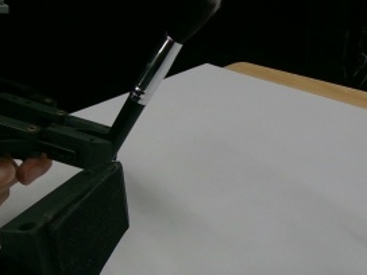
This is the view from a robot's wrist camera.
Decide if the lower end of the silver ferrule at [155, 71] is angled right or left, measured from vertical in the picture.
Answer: Left.
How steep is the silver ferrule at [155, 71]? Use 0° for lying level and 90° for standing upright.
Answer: 46 degrees.
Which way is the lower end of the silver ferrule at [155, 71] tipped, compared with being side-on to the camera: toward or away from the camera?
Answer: Away.
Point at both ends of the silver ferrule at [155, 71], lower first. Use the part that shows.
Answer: [135, 102] and [176, 41]
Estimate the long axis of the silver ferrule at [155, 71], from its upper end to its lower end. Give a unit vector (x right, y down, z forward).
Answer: (-0.55, 0.70, 0.45)
